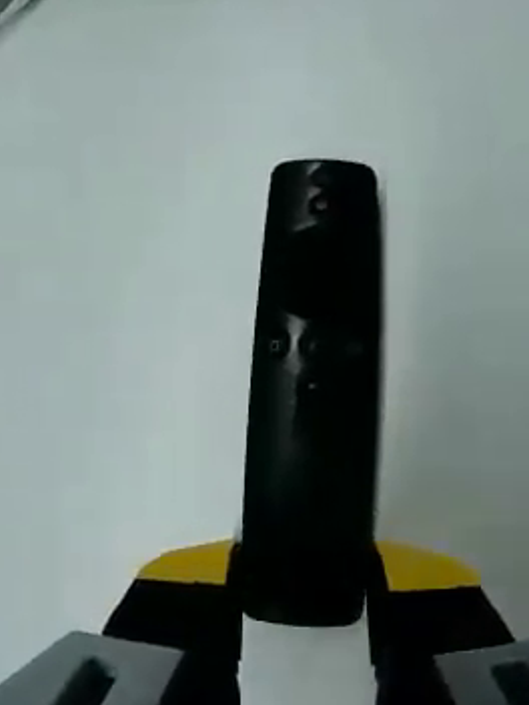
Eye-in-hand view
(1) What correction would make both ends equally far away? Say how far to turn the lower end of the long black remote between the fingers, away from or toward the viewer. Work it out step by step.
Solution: Ends: lower (x=301, y=625); upper (x=324, y=160)
Axis, upper to lower (right, down, forward): (-0.07, 0.99, -0.16)
Result: Turn it 5 deg away from the viewer
